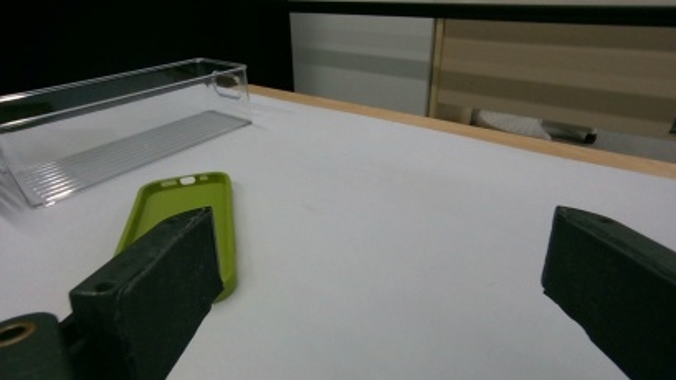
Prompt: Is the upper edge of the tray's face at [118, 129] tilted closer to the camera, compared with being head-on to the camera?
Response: Yes

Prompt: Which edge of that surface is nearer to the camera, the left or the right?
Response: The left edge

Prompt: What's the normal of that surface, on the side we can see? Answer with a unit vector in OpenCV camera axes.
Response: x=0.81, y=0.33, z=-0.48

